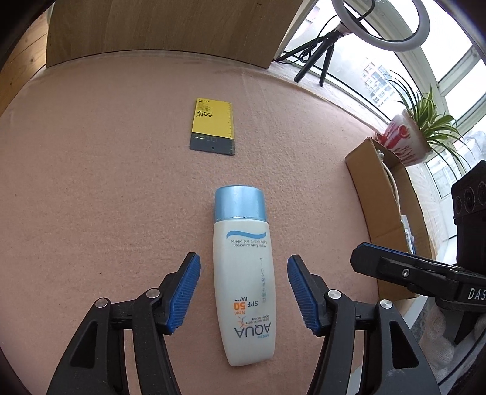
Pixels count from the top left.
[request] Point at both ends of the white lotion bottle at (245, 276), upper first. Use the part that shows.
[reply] (241, 184) and (249, 365)
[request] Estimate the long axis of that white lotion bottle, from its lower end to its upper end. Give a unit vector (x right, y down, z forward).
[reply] (-0.04, -0.92, 0.39)
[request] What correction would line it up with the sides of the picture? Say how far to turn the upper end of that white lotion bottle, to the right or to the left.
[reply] turn it to the right by 3 degrees
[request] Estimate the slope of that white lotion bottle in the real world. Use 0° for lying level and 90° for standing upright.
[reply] 4 degrees
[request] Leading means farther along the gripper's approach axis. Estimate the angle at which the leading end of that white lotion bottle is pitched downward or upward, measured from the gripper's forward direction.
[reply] upward by 55 degrees
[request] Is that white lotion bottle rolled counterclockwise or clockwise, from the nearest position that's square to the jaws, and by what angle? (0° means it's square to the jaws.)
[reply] counterclockwise by 3 degrees
